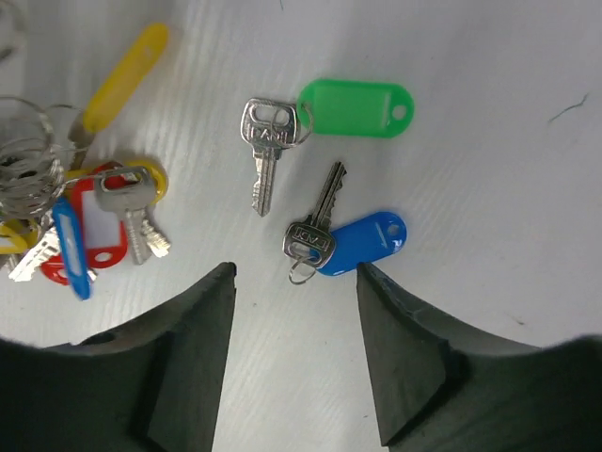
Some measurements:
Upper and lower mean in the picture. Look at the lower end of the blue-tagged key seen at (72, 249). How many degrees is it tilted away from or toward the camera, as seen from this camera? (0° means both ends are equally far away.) 23 deg away from the camera
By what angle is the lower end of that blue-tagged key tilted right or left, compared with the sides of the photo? 13 deg right
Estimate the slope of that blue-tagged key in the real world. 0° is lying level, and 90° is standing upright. 2 deg
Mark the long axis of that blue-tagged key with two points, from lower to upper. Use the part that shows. (84, 300) and (60, 198)
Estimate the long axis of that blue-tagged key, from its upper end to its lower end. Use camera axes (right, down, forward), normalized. (-0.03, 0.92, 0.38)
